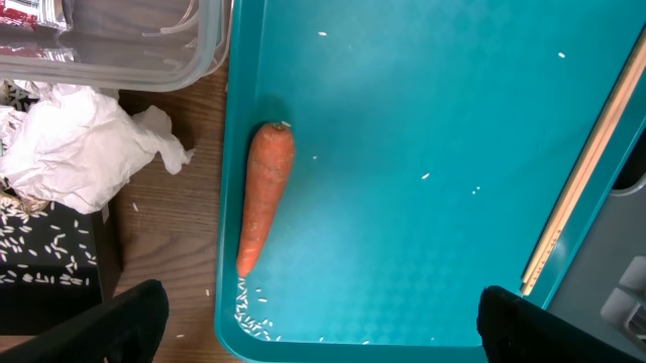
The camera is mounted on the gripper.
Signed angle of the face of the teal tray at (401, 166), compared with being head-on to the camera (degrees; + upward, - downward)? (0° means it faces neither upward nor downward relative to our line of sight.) -22
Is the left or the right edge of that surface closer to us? the left edge
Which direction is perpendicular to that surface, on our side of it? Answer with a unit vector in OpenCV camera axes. x=0.10, y=0.39, z=-0.92
